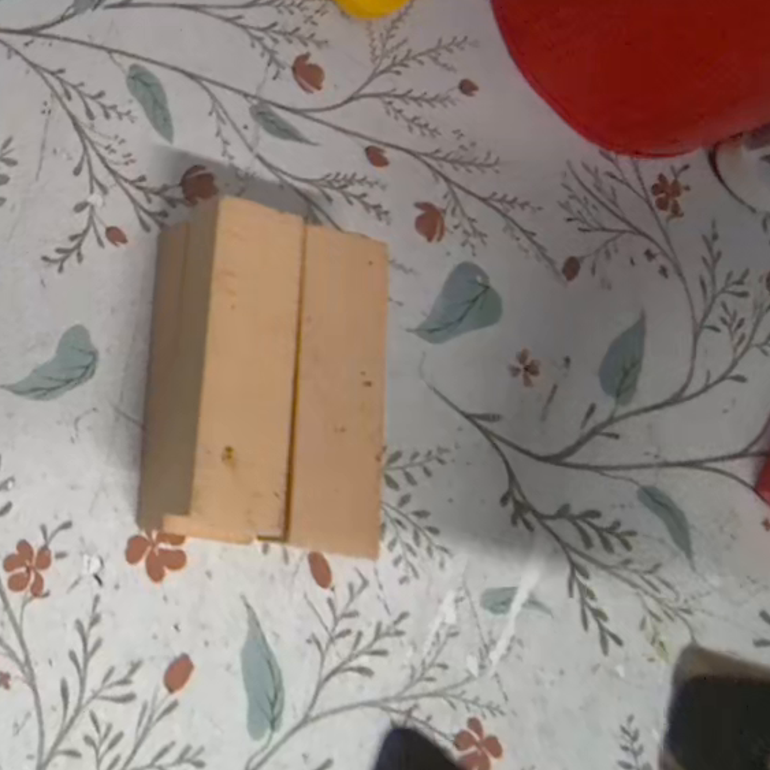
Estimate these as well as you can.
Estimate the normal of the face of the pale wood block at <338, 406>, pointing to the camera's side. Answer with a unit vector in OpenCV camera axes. [0.65, -0.11, -0.76]
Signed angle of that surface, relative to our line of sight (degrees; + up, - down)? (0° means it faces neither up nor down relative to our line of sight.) 6
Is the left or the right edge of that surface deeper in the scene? The right edge
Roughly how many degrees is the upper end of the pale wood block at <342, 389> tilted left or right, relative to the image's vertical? Right by 1 degree
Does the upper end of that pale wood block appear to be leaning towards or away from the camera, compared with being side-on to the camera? Away from the camera
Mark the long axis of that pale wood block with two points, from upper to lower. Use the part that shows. <345, 228> and <338, 555>
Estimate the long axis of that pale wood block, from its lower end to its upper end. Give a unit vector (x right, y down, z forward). [0.04, -0.98, 0.17]
